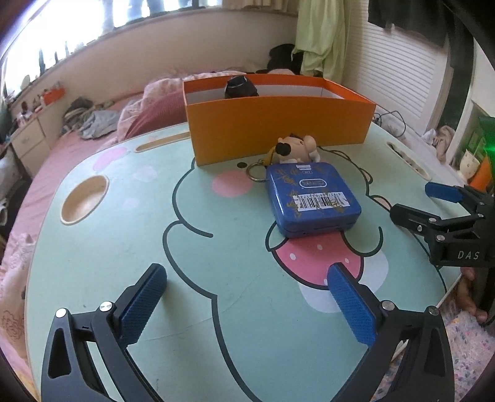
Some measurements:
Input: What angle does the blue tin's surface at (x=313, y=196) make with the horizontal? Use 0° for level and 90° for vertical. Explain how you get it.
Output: Normal (right, down, forward): (-0.04, -0.66, -0.75)
Up: (-0.01, -0.69, -0.72)
Result: 3 deg
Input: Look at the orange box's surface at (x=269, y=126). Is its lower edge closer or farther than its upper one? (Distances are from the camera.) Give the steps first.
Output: Normal (right, down, forward): (0.30, 0.73, -0.62)
Result: farther
